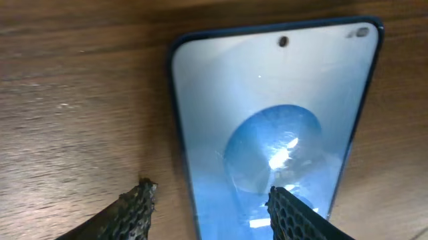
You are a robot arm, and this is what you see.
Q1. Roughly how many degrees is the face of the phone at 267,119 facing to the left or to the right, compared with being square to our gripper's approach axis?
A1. 11° to the right

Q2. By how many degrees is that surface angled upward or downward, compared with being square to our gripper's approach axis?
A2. 3° downward

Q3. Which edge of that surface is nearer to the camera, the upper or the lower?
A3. The upper edge

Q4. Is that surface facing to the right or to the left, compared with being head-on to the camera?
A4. To the right

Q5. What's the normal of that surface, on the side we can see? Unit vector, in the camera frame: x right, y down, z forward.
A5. [0.19, 0.47, -0.86]

